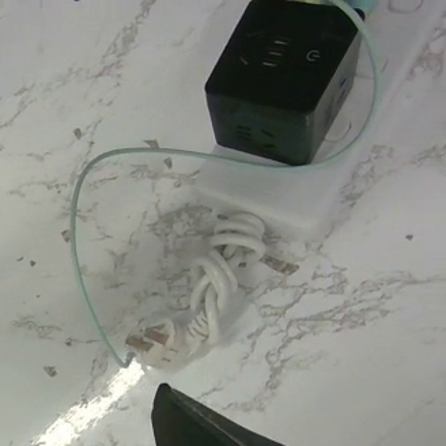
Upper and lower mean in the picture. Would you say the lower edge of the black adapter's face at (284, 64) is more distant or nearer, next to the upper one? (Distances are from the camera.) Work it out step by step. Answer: Normal (right, down, forward): [-0.11, -0.33, -0.94]
Result: Nearer.
